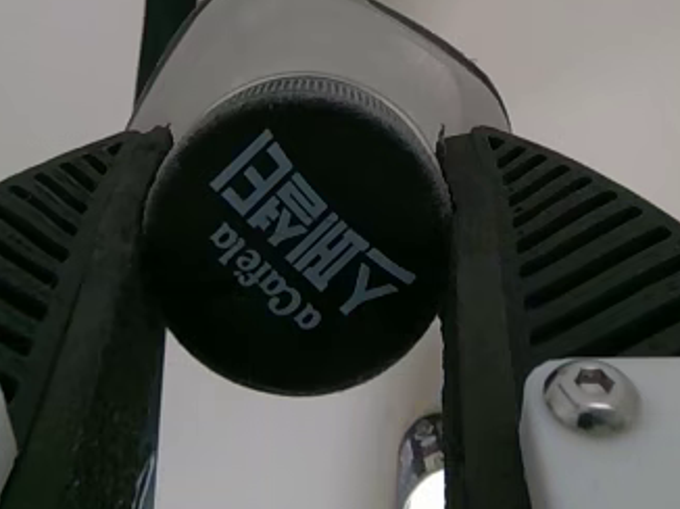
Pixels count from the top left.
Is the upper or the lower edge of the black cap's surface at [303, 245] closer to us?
Upper

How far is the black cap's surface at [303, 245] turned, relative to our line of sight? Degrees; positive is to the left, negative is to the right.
4

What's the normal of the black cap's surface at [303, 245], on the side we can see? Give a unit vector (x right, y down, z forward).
[-0.02, 0.40, -0.92]

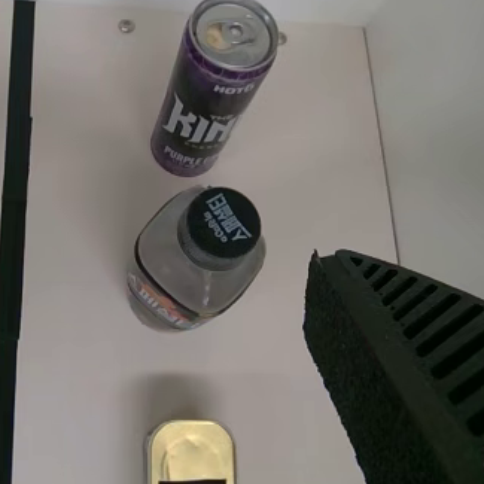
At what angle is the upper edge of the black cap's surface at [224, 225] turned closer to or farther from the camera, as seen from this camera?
Farther by 19 deg

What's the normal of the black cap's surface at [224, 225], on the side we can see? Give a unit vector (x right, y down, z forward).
[0.25, -0.28, -0.92]

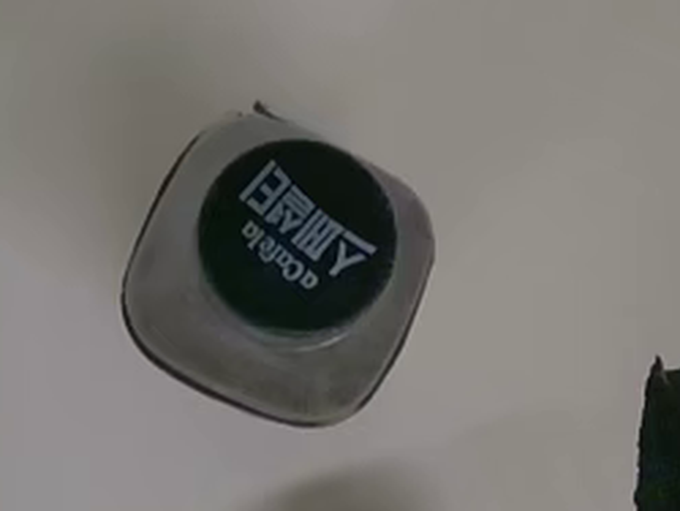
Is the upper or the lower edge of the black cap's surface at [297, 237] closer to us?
Lower

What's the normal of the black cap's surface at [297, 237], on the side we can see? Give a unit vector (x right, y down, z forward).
[0.11, -0.13, -0.99]

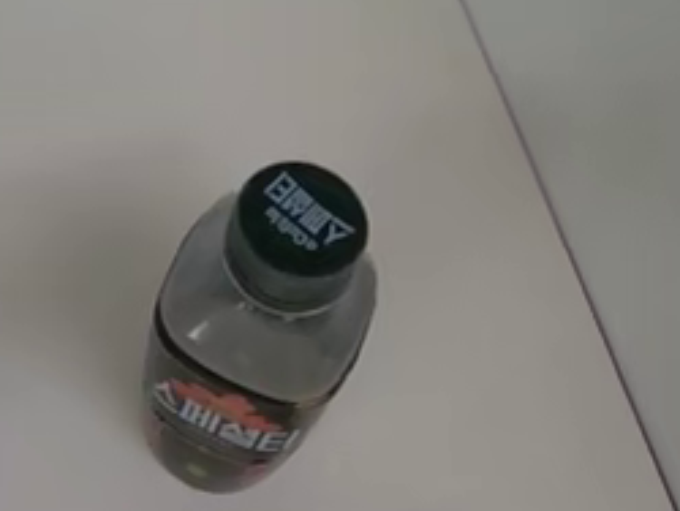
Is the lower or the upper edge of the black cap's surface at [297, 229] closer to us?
Lower

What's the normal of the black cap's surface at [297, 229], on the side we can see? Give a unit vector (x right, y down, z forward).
[0.24, -0.47, -0.85]

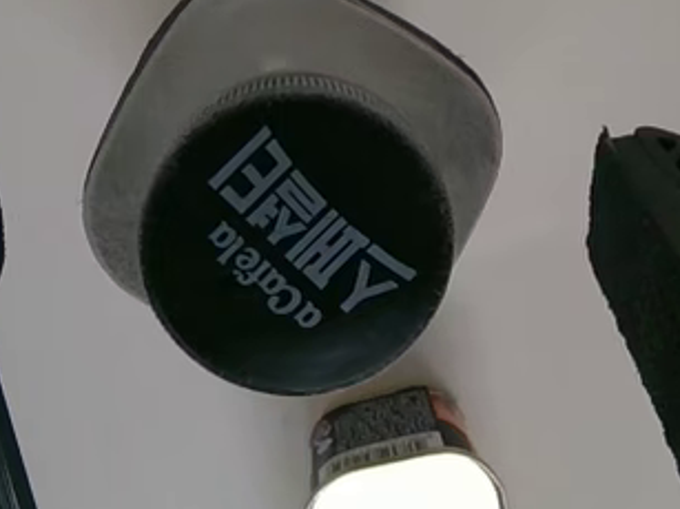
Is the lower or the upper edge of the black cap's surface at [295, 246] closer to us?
Upper

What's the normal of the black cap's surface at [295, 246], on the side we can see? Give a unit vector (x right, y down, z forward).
[0.05, 0.27, -0.96]

